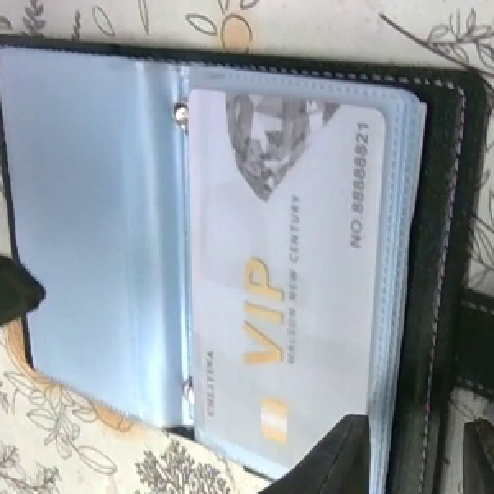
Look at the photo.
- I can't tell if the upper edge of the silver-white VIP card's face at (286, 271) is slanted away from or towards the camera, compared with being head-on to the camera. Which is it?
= Towards.
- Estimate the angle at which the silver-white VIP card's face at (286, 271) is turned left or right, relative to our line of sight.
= 43 degrees left.
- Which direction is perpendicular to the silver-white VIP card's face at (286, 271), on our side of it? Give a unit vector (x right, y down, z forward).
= (-0.71, 0.15, -0.69)
